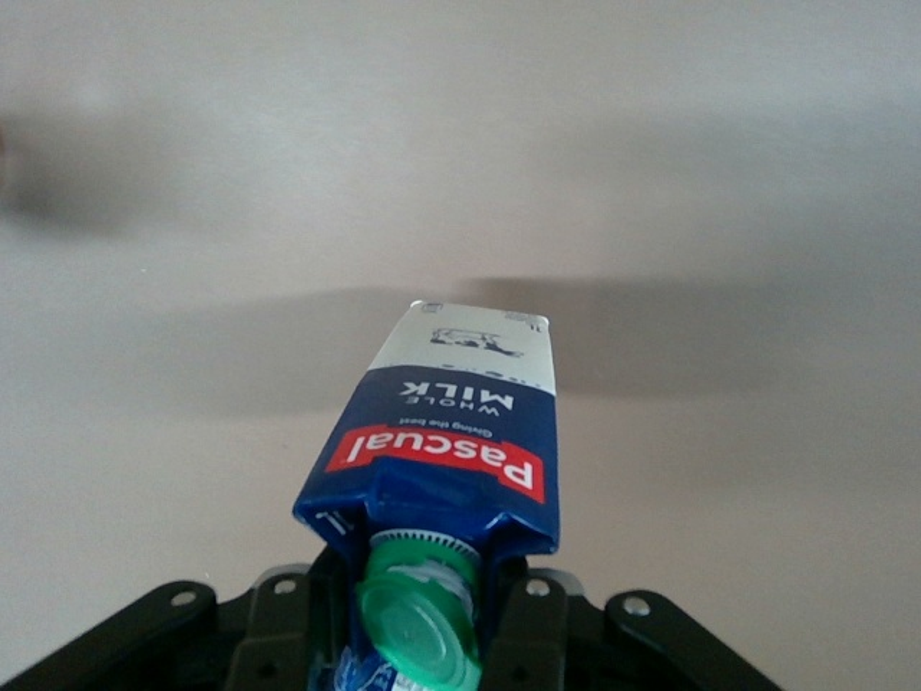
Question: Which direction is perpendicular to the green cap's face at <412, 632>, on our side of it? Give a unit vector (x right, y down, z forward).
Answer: [-0.32, 0.22, -0.92]

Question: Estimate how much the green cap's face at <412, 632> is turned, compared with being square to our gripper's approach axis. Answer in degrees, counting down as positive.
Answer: 9

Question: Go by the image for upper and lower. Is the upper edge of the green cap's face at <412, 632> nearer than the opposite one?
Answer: yes

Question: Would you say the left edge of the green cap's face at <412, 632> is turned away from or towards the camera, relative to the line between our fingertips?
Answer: away

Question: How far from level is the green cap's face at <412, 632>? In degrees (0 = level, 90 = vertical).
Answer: 16°

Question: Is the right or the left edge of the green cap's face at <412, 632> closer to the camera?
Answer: right

